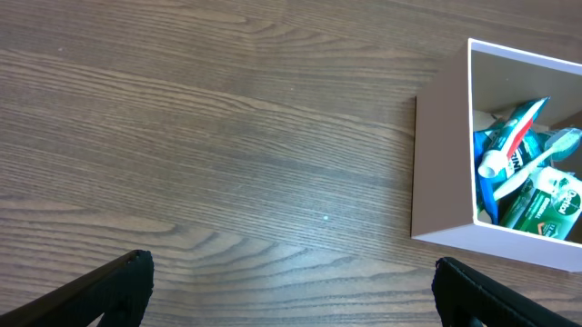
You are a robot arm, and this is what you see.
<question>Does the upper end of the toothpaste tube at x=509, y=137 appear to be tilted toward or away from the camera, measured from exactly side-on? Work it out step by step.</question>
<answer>Ends: upper x=539, y=94; lower x=483, y=176
Axis, lower to upper (right, down, forward): [0.69, -0.58, 0.42]
Result: away</answer>
